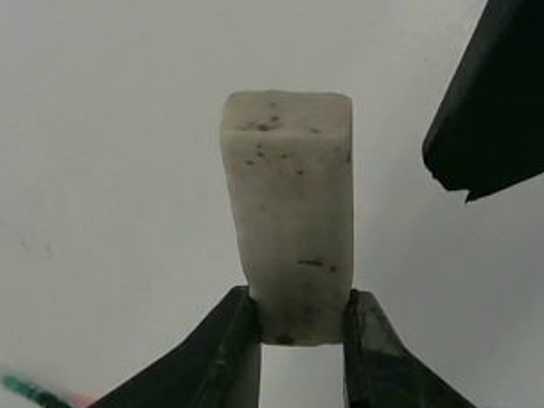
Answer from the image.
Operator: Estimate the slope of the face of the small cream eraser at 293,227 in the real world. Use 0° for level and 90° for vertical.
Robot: 36 deg
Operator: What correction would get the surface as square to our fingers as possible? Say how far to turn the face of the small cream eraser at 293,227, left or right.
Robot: turn it 4 deg right
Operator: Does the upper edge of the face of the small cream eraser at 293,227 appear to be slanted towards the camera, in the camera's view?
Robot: yes
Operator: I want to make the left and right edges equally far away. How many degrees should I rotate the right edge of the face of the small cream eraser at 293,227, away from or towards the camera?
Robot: turn it 8 deg away from the camera
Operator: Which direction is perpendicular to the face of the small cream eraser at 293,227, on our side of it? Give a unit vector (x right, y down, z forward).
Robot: [-0.12, 0.68, -0.72]
